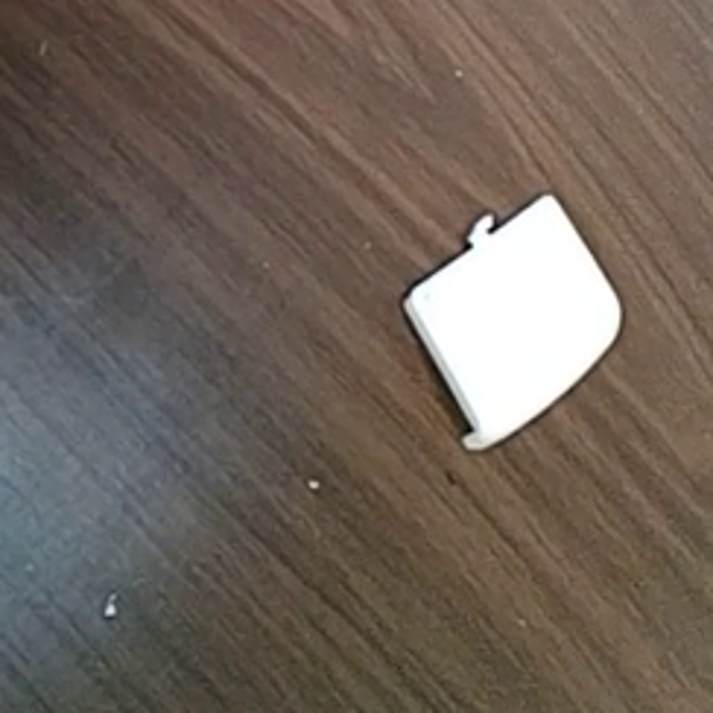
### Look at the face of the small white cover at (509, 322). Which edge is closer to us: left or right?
The left edge.

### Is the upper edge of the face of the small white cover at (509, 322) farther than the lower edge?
Yes.

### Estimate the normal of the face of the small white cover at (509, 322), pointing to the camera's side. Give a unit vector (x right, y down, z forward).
[0.48, -0.26, -0.84]

